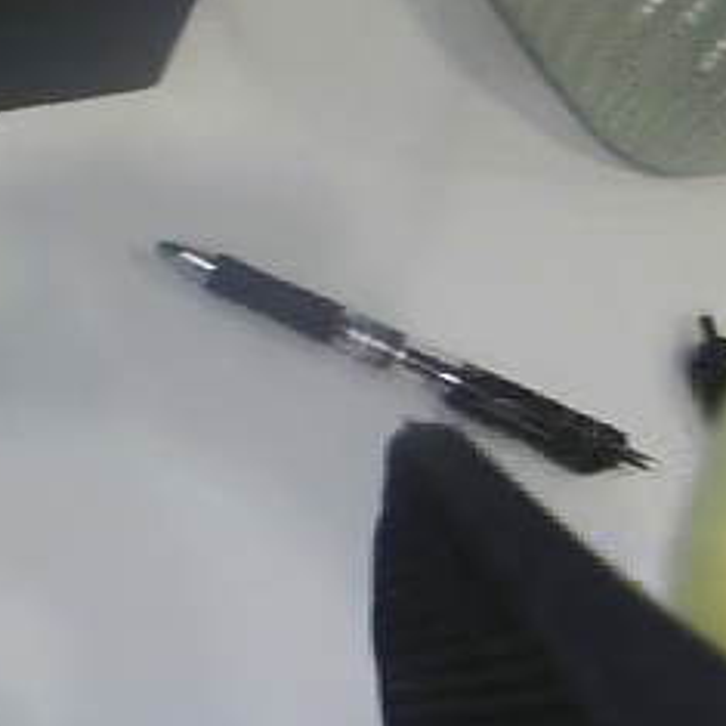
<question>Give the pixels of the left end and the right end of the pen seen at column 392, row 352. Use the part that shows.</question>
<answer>column 160, row 245 and column 647, row 470</answer>
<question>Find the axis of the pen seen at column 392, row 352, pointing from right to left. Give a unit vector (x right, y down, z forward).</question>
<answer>(-0.89, -0.41, -0.19)</answer>
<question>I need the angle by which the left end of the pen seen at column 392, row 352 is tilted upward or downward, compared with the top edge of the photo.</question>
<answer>25 degrees upward</answer>
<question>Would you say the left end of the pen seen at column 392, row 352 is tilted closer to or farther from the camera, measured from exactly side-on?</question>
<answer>Closer to the camera</answer>
